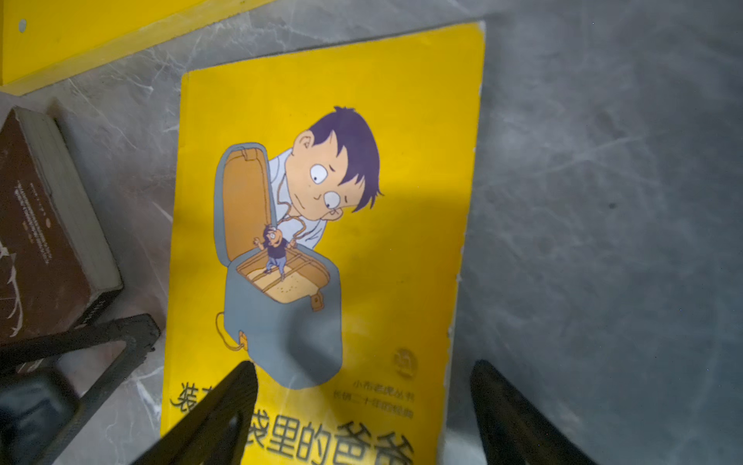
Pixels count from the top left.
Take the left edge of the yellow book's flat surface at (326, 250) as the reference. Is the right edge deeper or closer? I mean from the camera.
Closer.
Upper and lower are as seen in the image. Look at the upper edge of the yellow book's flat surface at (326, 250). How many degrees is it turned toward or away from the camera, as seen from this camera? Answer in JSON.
{"direction": "toward", "degrees": 4}
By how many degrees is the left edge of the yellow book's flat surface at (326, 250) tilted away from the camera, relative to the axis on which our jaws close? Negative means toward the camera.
20
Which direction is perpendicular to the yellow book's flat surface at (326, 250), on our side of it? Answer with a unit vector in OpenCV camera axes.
x=-0.31, y=0.01, z=-0.95
